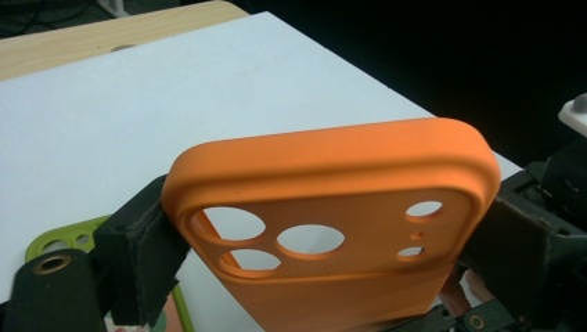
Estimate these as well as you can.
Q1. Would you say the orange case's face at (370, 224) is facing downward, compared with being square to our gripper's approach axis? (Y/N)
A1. Y

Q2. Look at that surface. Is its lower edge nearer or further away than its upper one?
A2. further away

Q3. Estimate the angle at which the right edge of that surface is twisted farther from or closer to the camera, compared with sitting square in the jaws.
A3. 1° closer to the camera

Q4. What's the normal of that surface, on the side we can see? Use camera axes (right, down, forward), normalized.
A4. (-0.02, 0.71, -0.71)

